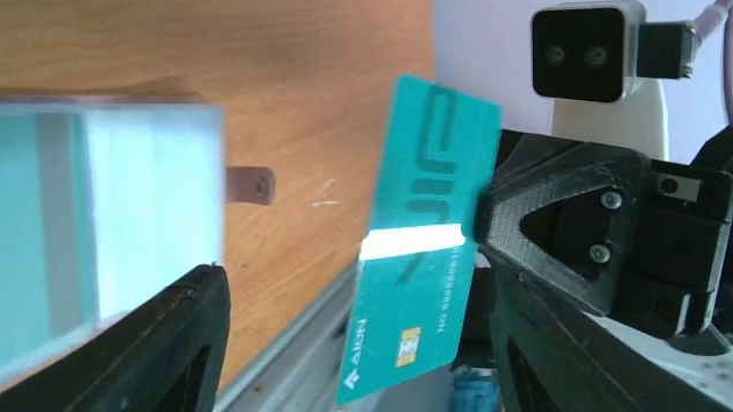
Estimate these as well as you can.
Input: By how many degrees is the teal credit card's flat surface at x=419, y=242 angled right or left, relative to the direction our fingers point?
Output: right by 40 degrees
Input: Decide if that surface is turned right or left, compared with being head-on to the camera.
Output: right
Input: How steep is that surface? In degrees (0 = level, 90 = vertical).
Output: 28 degrees
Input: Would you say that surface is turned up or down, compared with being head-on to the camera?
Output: down
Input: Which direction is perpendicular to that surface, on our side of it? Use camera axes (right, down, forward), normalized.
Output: (0.63, 0.25, -0.73)
